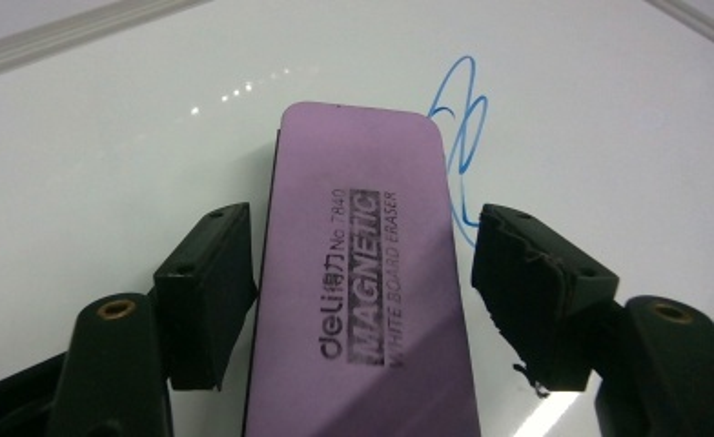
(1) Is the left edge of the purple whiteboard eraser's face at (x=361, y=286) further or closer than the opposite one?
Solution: closer
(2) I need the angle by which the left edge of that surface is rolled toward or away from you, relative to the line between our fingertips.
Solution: toward by 6 deg
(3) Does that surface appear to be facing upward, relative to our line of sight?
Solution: yep
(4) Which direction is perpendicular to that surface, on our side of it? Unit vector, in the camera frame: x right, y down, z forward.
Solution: (0.16, -0.48, -0.86)
